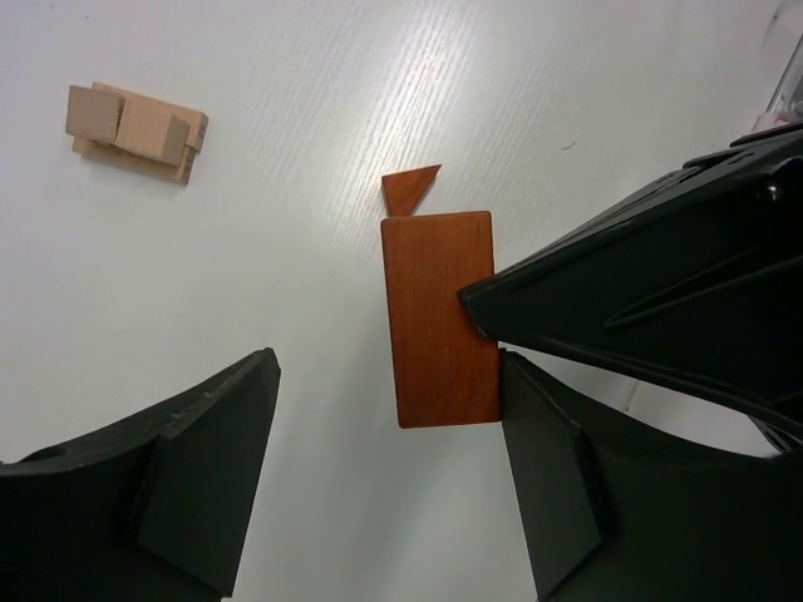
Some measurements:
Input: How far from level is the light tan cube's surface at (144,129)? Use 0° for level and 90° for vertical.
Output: 1 degree
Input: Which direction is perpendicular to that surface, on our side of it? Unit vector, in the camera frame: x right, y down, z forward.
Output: [0.06, 0.06, -1.00]
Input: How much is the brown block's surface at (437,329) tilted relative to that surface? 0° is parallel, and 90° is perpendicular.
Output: 8 degrees
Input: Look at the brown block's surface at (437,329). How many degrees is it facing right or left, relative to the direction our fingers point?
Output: 1 degree left
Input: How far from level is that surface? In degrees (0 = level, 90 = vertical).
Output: 7 degrees
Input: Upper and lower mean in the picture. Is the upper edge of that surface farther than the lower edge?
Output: no
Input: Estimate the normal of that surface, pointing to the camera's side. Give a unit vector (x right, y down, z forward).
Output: [-0.02, 0.17, -0.99]
